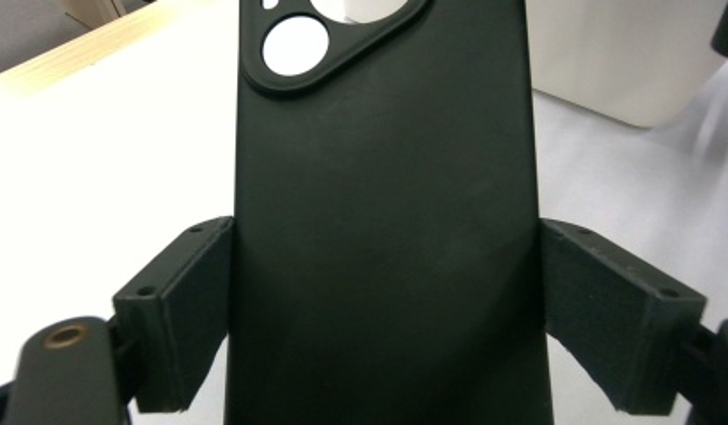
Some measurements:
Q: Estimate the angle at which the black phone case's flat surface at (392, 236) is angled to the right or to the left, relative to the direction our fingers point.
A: 1 degree left
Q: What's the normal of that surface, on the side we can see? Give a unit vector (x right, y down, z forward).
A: x=0.01, y=-0.05, z=-1.00
